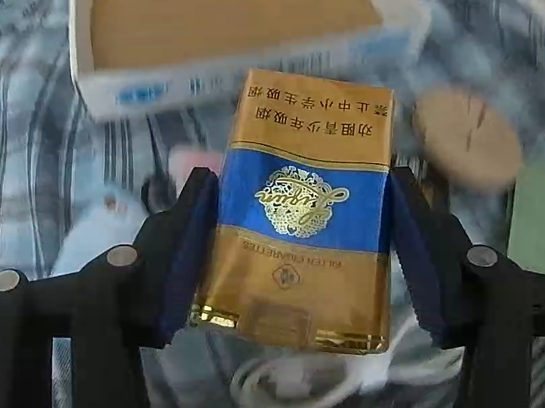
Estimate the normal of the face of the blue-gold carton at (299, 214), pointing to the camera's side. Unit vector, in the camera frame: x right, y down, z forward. (0.01, -0.39, -0.92)
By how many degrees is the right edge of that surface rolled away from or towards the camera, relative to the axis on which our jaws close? Away by 3 degrees.
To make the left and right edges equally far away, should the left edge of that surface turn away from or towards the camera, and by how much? Turn it away from the camera by 4 degrees.
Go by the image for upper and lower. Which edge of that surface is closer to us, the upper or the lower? Lower.
